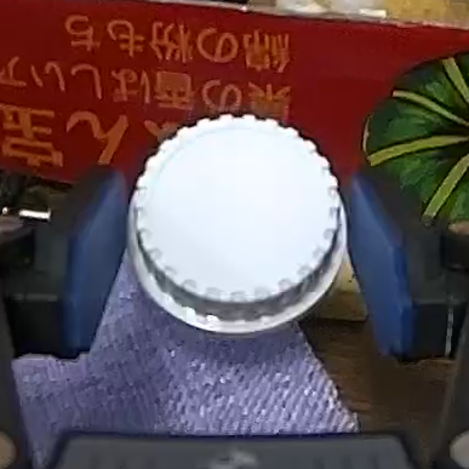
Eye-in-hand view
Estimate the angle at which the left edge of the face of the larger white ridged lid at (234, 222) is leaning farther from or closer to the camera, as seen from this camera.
farther from the camera by 2 deg
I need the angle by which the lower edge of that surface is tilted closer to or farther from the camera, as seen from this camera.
closer to the camera by 24 deg
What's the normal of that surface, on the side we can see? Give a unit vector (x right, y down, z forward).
[-0.03, -0.40, -0.92]
